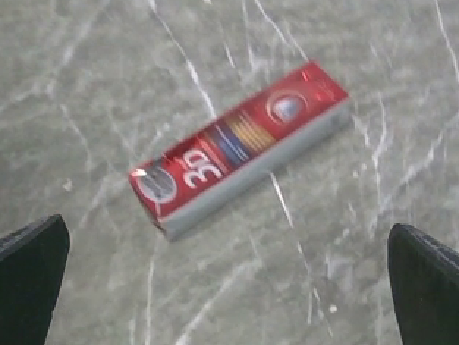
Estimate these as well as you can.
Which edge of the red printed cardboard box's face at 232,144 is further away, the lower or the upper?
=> Upper
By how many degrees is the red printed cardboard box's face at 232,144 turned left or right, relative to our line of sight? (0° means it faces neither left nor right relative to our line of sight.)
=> 6 deg left
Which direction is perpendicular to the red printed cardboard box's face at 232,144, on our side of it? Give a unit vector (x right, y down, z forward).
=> x=-0.09, y=-0.44, z=-0.89
